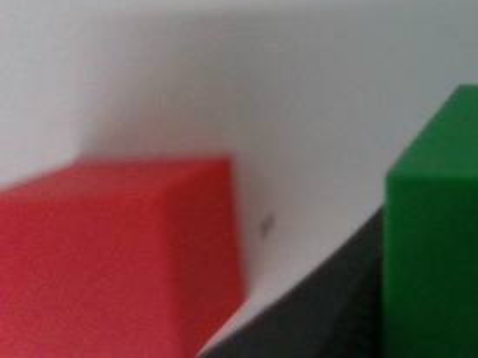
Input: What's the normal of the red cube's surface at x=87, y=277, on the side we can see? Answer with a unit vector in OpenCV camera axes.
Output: (-0.25, 0.18, -0.95)
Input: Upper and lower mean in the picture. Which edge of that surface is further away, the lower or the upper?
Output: Lower.
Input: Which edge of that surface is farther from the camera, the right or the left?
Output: Left.
